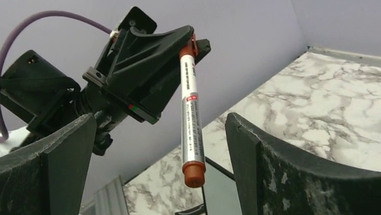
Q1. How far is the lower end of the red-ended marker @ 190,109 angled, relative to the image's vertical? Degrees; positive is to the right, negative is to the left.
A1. 4

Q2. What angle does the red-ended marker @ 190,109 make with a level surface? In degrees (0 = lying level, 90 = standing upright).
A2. 9°

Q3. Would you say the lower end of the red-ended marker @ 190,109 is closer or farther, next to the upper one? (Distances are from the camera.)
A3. closer

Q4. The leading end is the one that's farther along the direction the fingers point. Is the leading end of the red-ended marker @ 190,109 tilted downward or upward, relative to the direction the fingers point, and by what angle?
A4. down by 11°

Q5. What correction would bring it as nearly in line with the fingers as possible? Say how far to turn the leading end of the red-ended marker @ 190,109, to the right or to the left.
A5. turn it left by 1°

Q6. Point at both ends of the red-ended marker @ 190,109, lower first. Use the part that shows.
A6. 195,188 and 185,34

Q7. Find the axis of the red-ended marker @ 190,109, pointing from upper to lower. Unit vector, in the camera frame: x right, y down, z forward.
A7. (0.04, 0.69, -0.72)

